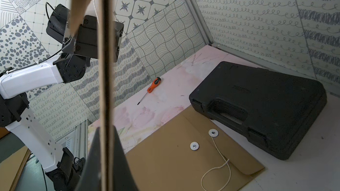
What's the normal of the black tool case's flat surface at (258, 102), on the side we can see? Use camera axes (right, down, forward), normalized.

[-0.38, -0.66, -0.65]

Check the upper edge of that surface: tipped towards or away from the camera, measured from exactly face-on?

Away from the camera.

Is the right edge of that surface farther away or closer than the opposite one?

Closer.

